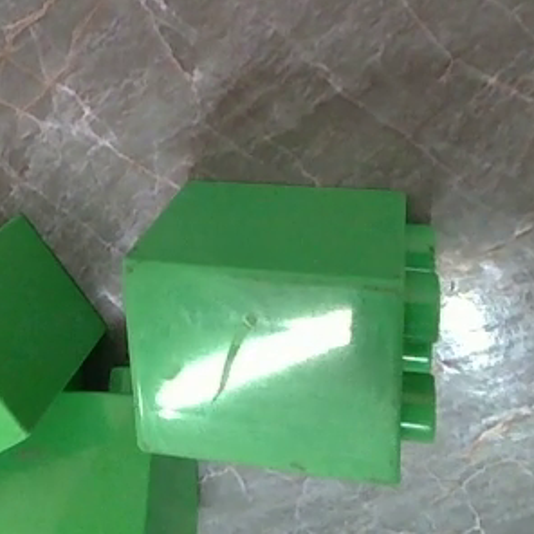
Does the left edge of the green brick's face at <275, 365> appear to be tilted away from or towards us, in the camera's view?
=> Away from us
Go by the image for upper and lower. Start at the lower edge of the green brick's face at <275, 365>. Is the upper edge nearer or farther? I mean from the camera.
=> Nearer
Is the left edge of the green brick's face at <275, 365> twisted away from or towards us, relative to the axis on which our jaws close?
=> Away from us
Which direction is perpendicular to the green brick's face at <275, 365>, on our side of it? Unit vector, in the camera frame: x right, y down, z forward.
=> x=-0.21, y=0.44, z=-0.87
